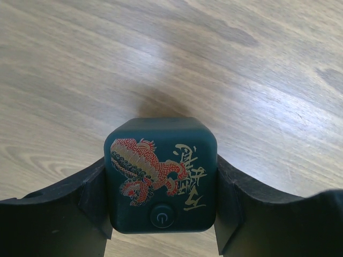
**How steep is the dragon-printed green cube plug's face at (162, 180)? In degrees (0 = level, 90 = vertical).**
11 degrees.

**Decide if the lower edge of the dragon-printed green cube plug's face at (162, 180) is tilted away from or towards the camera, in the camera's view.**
Away.

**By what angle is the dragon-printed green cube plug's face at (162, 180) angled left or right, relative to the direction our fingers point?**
2 degrees right.

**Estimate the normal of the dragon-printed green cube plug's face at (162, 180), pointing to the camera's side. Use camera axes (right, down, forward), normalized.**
[0.01, 0.15, -0.99]

